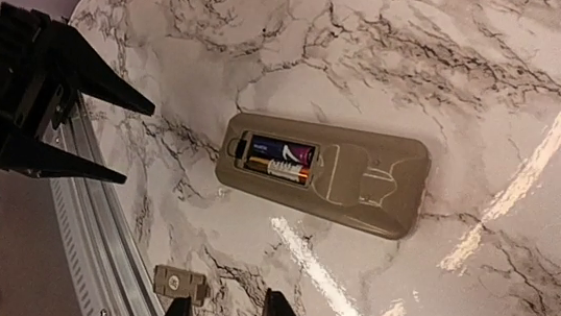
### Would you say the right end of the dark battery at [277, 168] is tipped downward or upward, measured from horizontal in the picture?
downward

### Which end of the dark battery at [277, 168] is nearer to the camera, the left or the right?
the right end

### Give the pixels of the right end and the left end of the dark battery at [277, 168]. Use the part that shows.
[308, 176] and [246, 161]

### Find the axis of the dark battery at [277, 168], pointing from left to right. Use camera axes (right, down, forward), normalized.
(0.80, 0.17, -0.57)

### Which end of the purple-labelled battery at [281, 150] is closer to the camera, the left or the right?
the right end

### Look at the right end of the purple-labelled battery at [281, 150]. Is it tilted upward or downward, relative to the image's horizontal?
downward

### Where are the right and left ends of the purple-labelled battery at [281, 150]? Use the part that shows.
[312, 156] and [251, 144]

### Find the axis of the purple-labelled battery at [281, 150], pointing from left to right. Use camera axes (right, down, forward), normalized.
(0.78, 0.17, -0.61)

